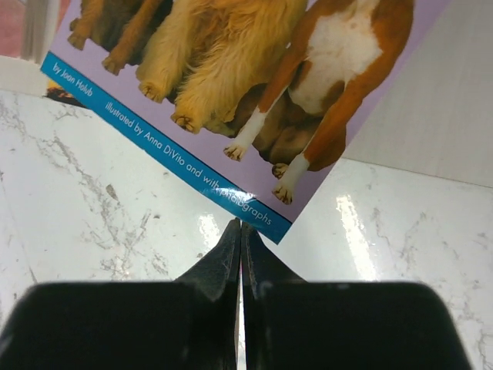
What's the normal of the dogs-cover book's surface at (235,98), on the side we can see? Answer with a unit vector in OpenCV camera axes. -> [-0.22, 0.02, -0.98]
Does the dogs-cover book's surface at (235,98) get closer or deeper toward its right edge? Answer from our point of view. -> closer
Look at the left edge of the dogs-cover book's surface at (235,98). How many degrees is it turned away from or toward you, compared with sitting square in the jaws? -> away from me by 13°
